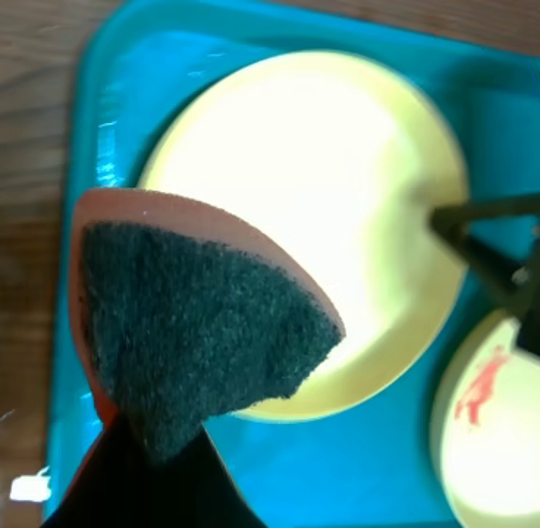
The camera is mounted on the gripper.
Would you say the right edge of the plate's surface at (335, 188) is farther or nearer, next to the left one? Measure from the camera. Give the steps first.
Normal (right, down, forward): x=0.40, y=0.17, z=-0.90
Result: farther
